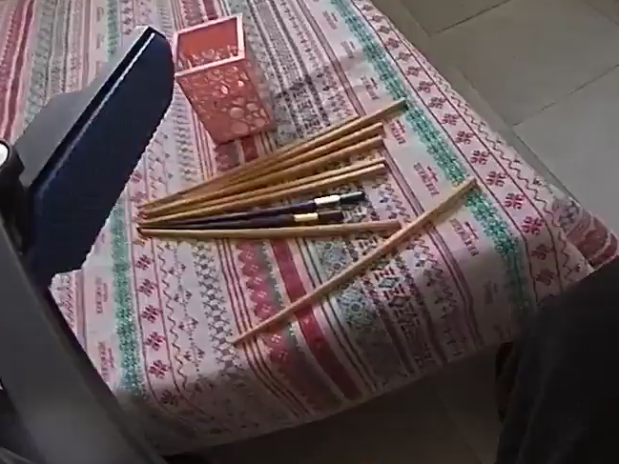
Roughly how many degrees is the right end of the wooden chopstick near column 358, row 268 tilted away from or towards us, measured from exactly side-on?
away from us by 7 deg
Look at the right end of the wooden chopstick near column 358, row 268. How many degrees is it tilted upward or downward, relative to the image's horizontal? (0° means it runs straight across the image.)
upward by 34 deg
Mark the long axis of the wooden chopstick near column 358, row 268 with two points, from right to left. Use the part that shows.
column 476, row 180 and column 233, row 343
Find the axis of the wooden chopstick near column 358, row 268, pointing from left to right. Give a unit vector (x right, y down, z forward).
[0.82, -0.56, 0.09]
